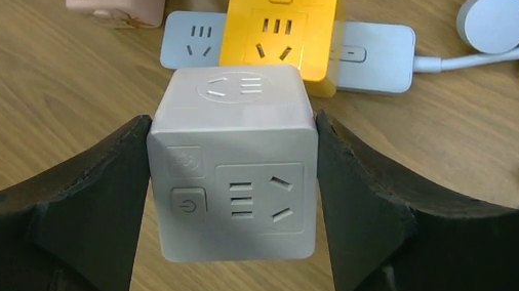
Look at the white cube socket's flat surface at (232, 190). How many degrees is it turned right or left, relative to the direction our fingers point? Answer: 0 degrees.
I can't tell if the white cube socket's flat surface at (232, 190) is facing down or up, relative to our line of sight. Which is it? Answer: Down.
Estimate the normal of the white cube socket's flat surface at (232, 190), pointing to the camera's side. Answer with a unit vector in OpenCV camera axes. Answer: [0.01, 0.45, -0.89]
